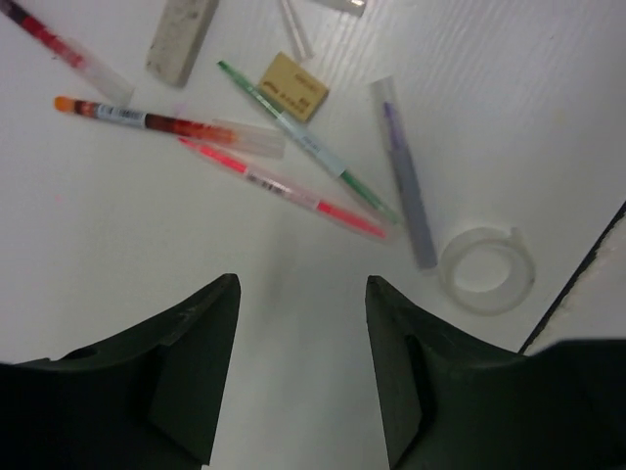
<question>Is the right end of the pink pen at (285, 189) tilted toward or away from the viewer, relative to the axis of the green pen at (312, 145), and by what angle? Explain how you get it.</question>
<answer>Ends: right (385, 237); left (179, 138)
Axis, left to right (right, down, forward): x=0.90, y=0.43, z=0.04
Other ends: right (397, 222); left (219, 61)
Other axis, left to right: x=0.75, y=0.64, z=0.15
Result: Toward the viewer by 5 degrees</answer>
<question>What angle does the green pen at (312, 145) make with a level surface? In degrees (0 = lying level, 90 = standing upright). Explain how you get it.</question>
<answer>Ends: right (397, 222); left (219, 61)
Axis, left to right (right, down, forward): x=0.75, y=0.64, z=0.15
Up: x=-0.12, y=0.33, z=-0.94
Result: 1 degree</answer>
